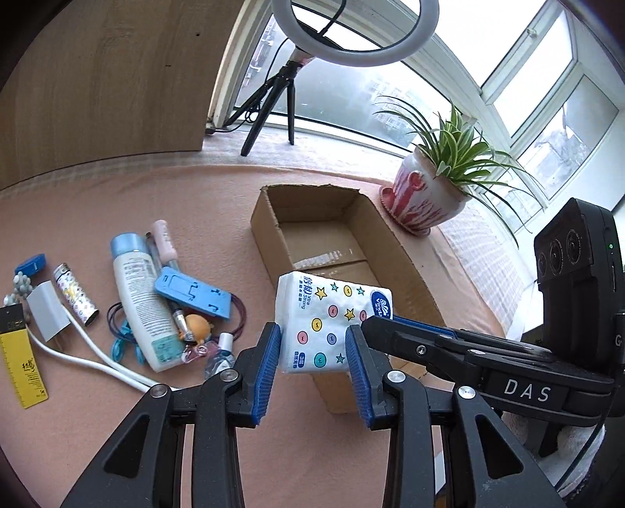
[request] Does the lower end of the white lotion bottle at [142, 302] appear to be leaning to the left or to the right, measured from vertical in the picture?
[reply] To the right.
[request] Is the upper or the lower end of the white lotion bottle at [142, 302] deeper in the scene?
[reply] The upper end.
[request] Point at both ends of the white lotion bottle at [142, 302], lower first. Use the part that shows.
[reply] [169, 369] and [124, 232]
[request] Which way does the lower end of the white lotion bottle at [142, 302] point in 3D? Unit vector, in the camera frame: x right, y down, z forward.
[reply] [0.55, 0.78, -0.30]
